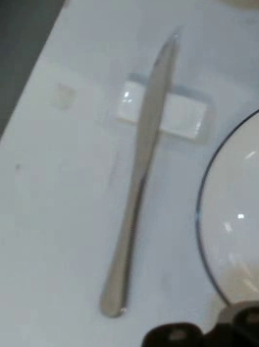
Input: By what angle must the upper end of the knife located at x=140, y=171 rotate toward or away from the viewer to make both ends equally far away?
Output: Turn it 2° toward the viewer.
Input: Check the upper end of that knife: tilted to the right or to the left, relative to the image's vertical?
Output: To the right.
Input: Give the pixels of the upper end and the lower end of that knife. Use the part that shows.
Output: x=168, y=30 and x=109, y=317
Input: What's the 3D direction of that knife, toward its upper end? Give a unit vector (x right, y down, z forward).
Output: (0.19, -0.98, 0.03)
